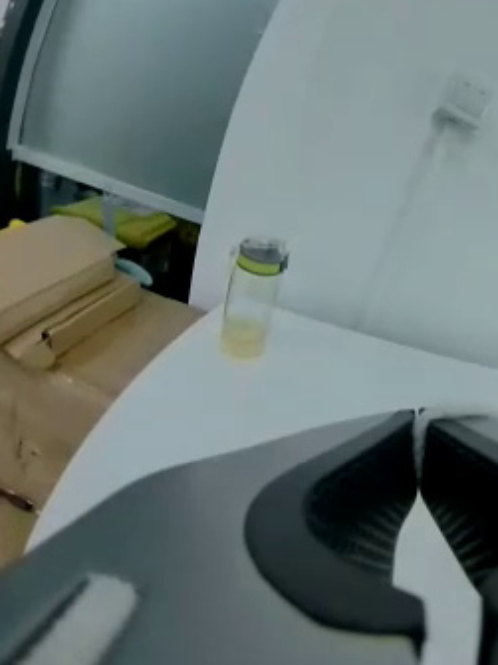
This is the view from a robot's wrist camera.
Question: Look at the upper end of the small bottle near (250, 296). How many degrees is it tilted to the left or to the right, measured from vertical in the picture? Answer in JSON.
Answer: {"direction": "right", "degrees": 13}

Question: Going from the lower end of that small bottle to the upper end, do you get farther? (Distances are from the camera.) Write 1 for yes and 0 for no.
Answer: 0

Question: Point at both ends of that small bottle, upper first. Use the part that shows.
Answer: (266, 237) and (237, 358)

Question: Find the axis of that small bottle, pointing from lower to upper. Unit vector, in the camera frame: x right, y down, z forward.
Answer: [0.17, -0.81, -0.57]

